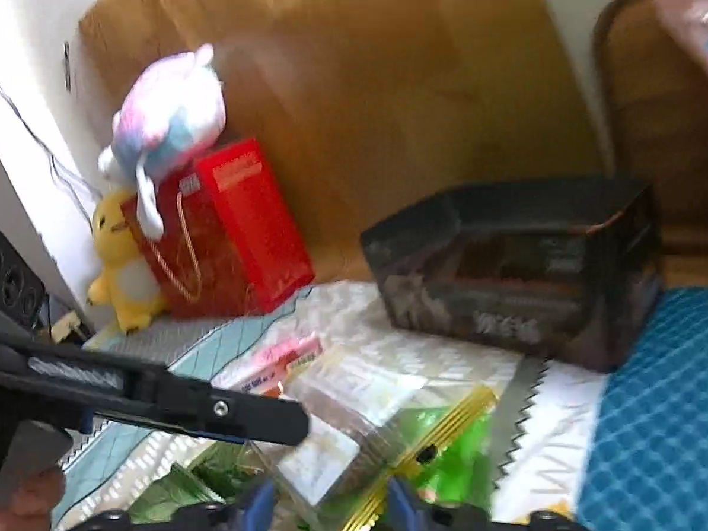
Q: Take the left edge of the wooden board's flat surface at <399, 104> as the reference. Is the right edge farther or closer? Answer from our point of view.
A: closer
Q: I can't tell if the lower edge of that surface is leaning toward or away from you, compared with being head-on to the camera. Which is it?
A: away
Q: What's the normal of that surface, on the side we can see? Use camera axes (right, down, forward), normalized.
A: x=-0.60, y=0.50, z=-0.62
